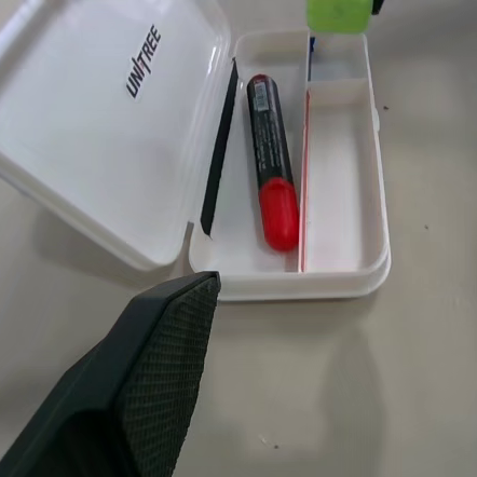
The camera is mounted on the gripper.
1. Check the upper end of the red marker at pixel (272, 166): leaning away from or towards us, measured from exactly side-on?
away
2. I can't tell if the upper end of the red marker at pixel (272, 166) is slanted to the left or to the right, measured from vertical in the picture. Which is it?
left
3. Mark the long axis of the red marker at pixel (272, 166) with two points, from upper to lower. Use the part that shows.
(259, 74) and (285, 251)
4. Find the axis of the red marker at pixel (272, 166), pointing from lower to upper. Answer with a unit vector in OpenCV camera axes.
[-0.07, -0.83, 0.56]
